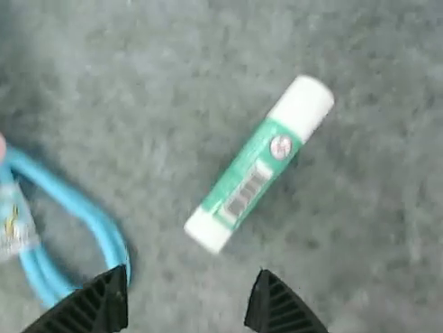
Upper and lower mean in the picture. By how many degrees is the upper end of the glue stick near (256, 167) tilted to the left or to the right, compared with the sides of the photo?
right by 36 degrees
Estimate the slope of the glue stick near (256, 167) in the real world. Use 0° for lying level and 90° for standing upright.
0 degrees
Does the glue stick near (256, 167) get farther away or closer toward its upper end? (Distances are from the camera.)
farther away
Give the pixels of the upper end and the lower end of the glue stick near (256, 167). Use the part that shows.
(319, 81) and (200, 245)
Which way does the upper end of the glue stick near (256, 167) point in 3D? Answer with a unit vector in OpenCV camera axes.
x=0.58, y=-0.81, z=0.14
